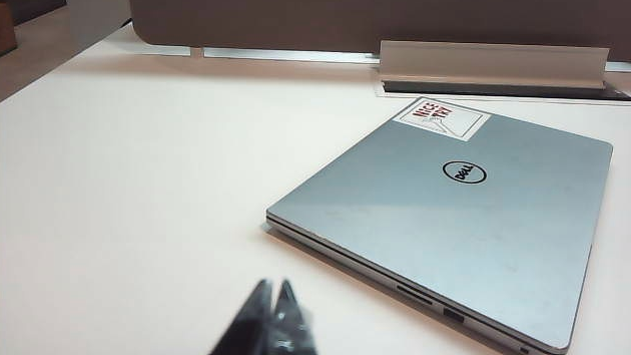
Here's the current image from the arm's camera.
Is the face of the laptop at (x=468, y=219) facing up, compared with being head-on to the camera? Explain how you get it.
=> Normal (right, down, forward): x=0.03, y=-0.85, z=-0.52
Result: Yep.
